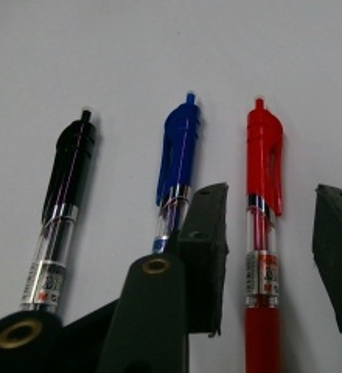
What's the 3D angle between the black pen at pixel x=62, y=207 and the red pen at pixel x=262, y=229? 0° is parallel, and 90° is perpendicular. 6 degrees.
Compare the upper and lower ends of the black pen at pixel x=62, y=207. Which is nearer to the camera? The lower end.
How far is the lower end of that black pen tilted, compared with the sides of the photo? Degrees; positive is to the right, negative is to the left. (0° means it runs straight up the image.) -13
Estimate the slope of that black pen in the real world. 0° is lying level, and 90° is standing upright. 0 degrees.
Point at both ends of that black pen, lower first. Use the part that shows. x=39, y=312 and x=84, y=110
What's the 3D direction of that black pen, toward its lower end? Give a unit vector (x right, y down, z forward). [-0.05, 0.88, -0.48]
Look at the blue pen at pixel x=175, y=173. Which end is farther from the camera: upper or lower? The upper end.
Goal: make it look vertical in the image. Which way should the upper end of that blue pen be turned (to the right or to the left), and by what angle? Turn it 7 degrees to the left.
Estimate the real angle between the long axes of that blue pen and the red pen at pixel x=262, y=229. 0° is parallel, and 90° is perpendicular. 3 degrees.
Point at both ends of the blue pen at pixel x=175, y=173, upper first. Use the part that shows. x=185, y=92 and x=165, y=253
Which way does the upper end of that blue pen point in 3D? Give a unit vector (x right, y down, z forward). [0.11, -0.88, 0.46]
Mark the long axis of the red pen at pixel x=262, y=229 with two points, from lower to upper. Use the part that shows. x=259, y=372 and x=264, y=98
